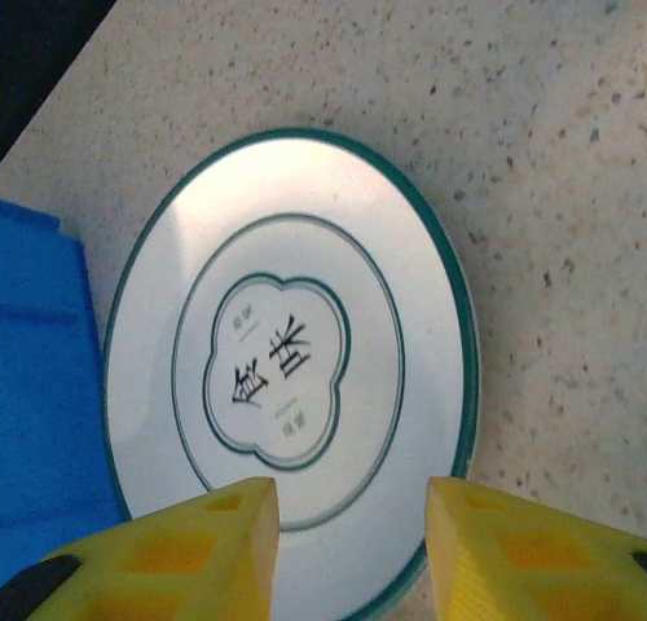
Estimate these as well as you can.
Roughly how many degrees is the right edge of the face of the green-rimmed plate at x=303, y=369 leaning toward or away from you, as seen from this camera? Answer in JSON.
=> {"direction": "toward", "degrees": 40}
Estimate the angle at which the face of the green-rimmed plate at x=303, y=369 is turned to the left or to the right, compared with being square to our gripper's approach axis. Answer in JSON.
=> {"direction": "left", "degrees": 38}
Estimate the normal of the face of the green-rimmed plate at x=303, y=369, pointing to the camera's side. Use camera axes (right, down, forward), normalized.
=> x=-0.61, y=-0.04, z=-0.79
